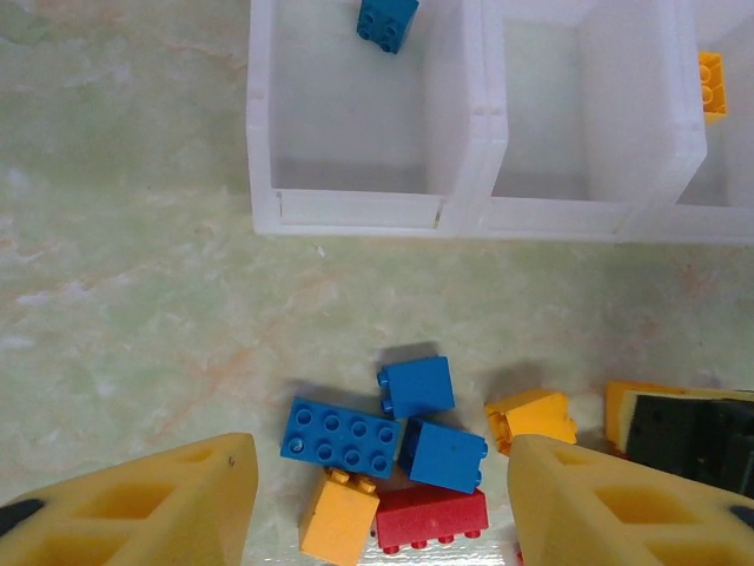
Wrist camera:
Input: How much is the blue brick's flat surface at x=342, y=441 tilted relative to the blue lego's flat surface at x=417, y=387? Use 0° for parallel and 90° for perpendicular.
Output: 1°
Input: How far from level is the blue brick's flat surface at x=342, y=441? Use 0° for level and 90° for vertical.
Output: 2°
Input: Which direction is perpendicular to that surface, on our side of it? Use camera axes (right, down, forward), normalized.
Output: x=0.16, y=-0.14, z=-0.98
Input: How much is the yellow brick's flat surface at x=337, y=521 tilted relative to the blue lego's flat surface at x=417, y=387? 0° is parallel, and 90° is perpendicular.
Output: 1°
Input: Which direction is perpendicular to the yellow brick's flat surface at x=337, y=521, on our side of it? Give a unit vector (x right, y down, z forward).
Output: x=0.16, y=-0.13, z=-0.98
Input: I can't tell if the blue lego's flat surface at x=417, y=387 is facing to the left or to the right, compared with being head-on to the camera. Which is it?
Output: To the right
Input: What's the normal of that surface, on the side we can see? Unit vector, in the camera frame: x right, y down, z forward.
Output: x=0.18, y=-0.13, z=-0.98
